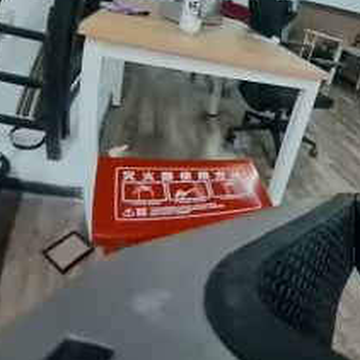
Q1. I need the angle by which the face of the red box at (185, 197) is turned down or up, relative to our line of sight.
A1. 40 degrees up.

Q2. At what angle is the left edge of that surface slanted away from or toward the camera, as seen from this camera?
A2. 9 degrees toward.

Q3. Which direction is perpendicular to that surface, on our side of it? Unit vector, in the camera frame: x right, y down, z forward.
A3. (0.12, -0.67, -0.73)

